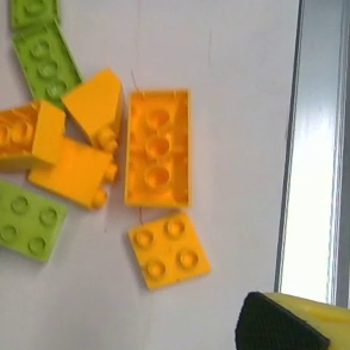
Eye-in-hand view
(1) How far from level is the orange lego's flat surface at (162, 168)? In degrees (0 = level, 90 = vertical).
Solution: 6°
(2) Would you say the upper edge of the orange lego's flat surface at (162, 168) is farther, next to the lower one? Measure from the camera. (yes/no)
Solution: yes
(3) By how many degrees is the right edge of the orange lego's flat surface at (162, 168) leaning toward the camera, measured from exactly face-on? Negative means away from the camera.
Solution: 7
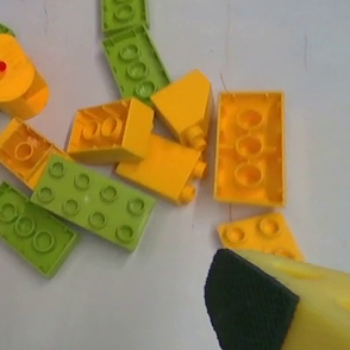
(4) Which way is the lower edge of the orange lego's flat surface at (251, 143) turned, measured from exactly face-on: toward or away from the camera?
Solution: toward
